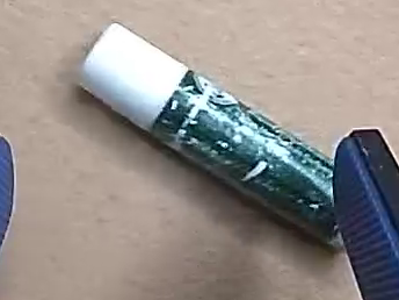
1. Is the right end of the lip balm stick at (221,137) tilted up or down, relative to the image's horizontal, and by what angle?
Down by 33°
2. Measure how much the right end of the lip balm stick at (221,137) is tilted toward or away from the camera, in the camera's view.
Away by 5°
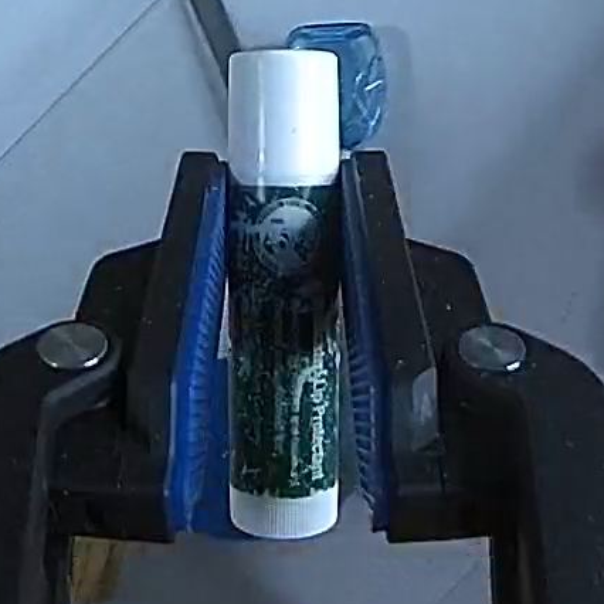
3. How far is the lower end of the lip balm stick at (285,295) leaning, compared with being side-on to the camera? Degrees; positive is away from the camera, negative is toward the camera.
4
